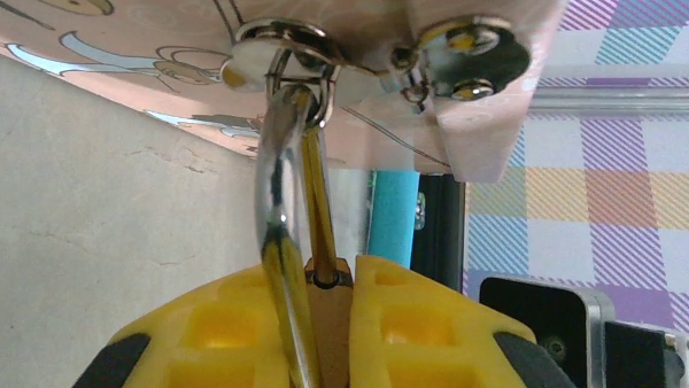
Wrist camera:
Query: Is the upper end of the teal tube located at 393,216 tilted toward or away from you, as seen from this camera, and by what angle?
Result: 3 degrees away
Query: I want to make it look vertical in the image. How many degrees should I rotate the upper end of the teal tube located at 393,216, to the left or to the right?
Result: turn it 6 degrees left
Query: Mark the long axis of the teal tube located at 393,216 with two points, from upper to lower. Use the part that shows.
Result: 398,170 and 389,264
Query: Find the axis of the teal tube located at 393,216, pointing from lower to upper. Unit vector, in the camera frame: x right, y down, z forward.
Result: x=0.13, y=-0.99, z=0.09
